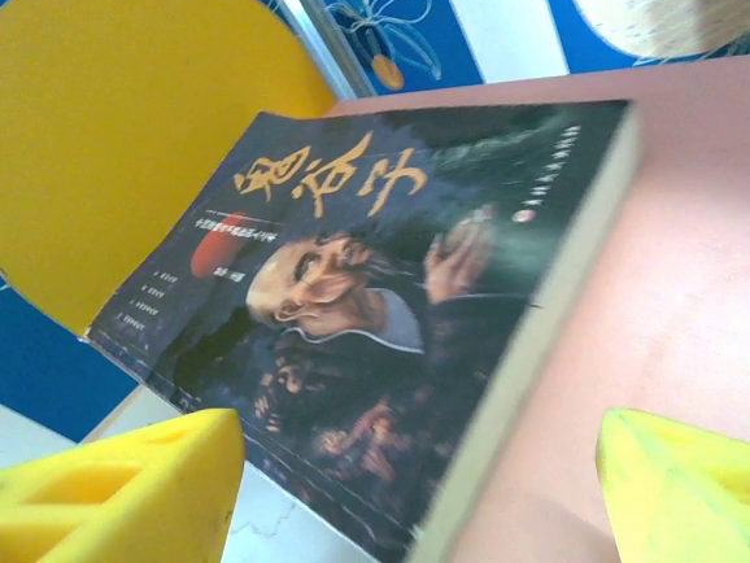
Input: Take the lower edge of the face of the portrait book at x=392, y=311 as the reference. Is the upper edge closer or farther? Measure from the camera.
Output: Farther
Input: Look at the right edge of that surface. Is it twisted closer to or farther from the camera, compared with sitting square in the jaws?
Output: Closer to the camera
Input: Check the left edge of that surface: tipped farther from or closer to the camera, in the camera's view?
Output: Farther from the camera
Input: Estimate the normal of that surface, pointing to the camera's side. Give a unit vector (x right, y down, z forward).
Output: x=-0.50, y=-0.59, z=-0.63
